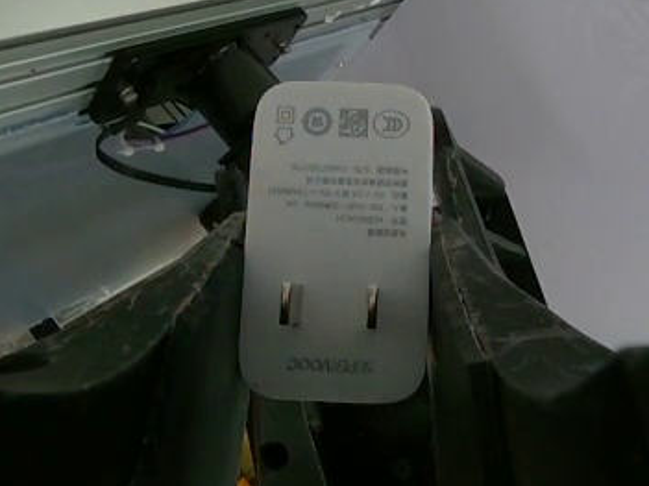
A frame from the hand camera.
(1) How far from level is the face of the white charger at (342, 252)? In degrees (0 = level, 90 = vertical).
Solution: 89°
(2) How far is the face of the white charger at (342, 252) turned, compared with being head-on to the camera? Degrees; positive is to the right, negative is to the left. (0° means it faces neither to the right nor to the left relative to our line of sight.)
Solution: 0
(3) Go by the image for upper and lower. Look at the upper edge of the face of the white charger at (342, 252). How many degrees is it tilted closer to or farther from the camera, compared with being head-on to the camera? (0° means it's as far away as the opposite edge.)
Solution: farther by 5°
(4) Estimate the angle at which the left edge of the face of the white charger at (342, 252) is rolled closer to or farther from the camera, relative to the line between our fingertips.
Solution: closer by 3°
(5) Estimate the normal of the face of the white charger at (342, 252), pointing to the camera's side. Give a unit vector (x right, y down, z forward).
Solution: (-0.02, -0.10, -0.99)
